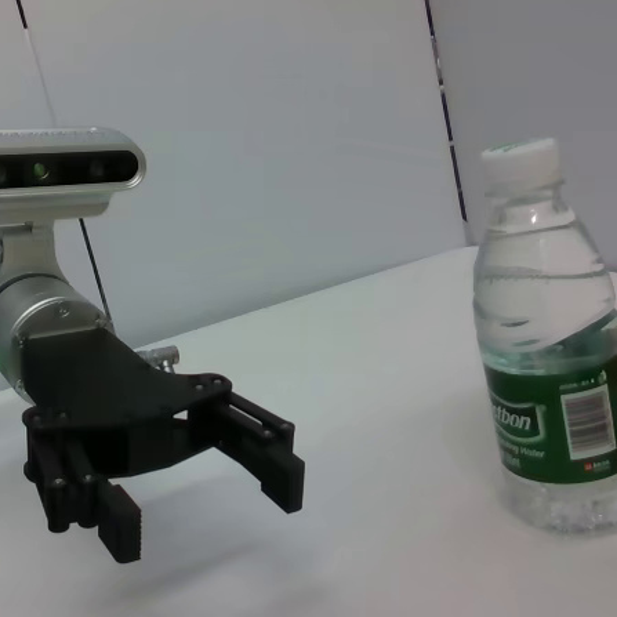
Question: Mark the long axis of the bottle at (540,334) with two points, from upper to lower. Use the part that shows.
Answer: (520,142) and (562,533)

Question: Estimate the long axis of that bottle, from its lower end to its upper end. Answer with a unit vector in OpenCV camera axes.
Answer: (-0.13, -0.98, -0.15)

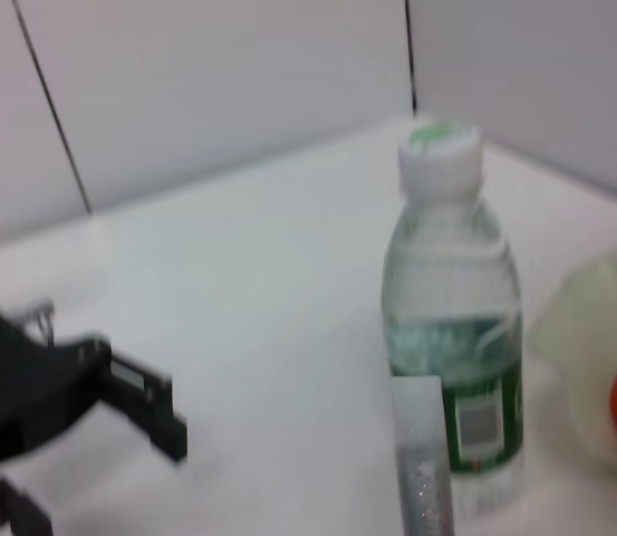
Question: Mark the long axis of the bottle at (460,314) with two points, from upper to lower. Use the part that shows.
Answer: (427,124) and (496,516)

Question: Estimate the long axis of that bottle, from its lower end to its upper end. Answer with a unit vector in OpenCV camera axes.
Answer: (-0.22, -0.92, -0.32)

